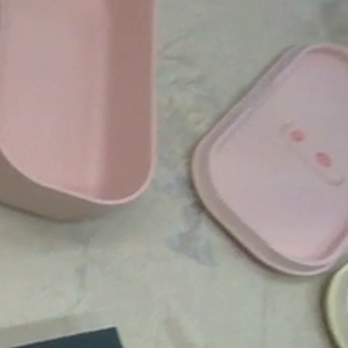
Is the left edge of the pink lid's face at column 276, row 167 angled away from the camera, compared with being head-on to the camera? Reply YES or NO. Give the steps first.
Normal (right, down, forward): x=0.66, y=-0.35, z=-0.67
Result: NO

